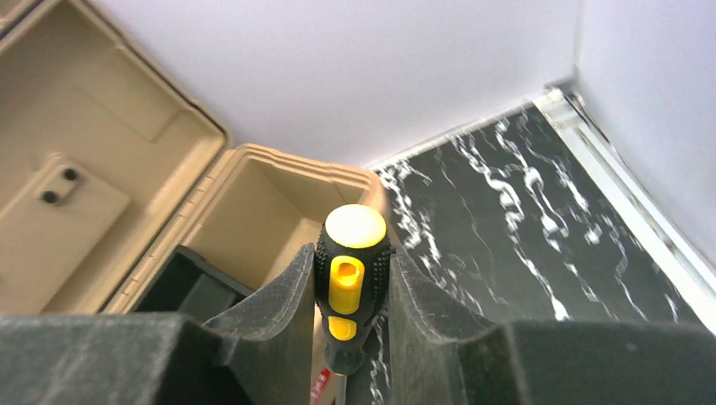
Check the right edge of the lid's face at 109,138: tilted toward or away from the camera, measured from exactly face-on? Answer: away from the camera
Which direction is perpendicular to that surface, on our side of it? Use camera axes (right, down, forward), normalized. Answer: (0.82, 0.17, -0.55)
